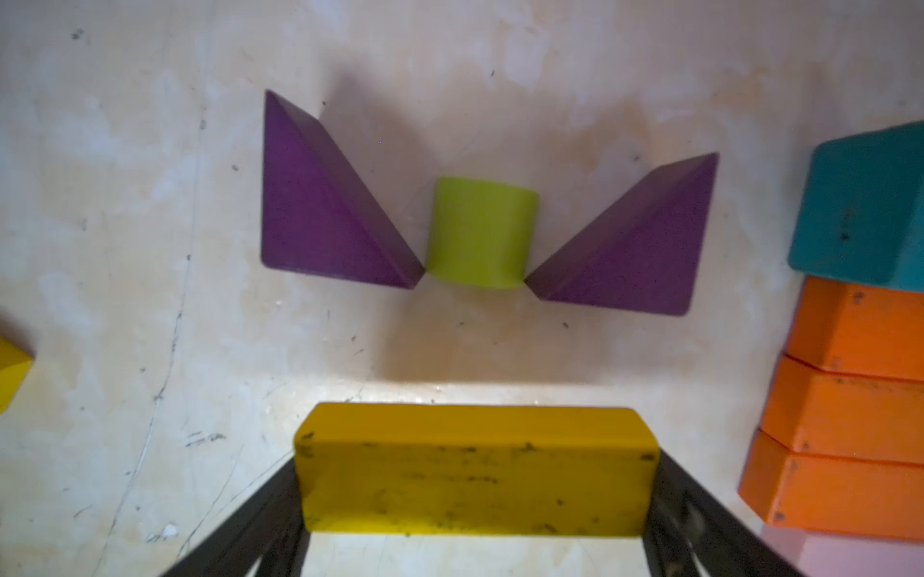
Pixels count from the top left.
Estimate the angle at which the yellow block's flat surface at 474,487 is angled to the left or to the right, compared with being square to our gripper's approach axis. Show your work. Normal (right, down, forward): x=0.01, y=0.23, z=-0.97
Fingers: x=0.01, y=-0.45, z=0.89
Result: 1° to the right
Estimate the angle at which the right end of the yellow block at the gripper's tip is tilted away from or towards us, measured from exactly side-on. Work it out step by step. Ends: right 664,473; left 288,473
Axis, left to right (right, down, forward): x=1.00, y=0.01, z=0.01
Result: 3° away from us
